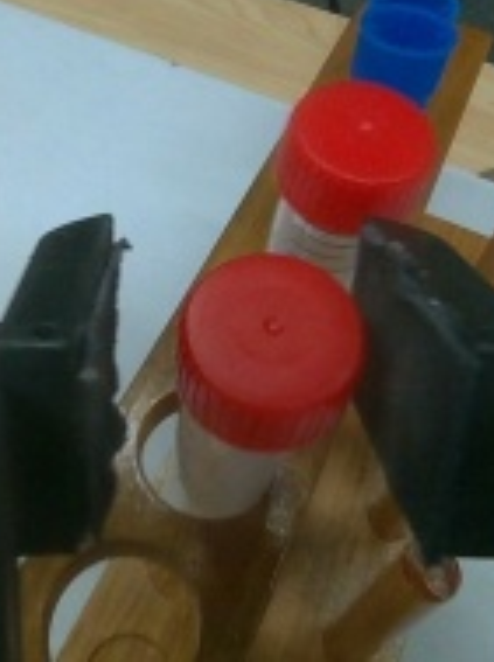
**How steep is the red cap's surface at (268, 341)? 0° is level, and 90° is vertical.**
6 deg.

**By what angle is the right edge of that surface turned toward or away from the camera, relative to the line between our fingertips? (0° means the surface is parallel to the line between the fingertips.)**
1 deg toward.

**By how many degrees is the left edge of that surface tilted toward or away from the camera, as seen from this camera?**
8 deg toward.

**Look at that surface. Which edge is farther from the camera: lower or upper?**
Upper.

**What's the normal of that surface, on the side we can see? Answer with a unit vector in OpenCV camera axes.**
(0.10, -0.43, -0.90)

